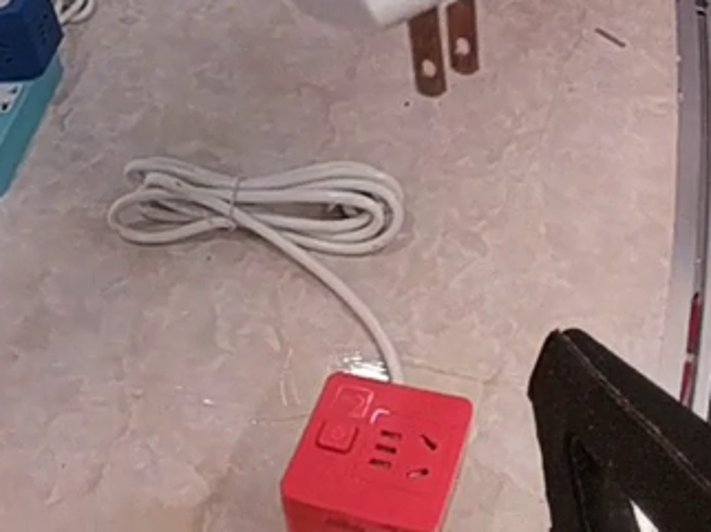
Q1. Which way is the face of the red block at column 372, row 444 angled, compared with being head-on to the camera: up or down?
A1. Up

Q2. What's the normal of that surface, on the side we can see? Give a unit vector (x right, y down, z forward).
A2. (-0.05, -0.65, -0.76)

